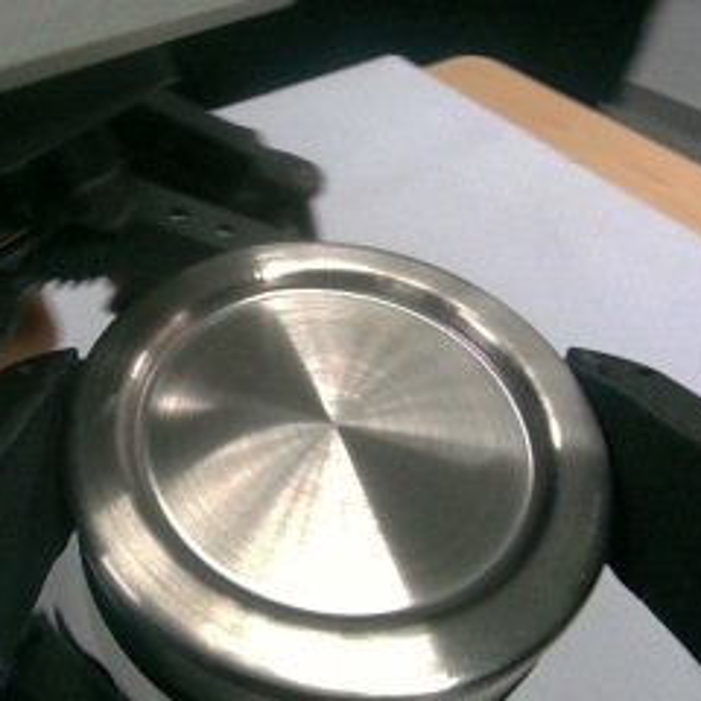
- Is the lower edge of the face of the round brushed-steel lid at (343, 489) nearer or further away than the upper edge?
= nearer
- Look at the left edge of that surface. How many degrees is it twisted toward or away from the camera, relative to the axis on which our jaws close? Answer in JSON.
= {"direction": "toward", "degrees": 3}
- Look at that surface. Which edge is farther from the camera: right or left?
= right
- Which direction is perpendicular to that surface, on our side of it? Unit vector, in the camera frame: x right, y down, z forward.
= x=0.18, y=-0.52, z=-0.83
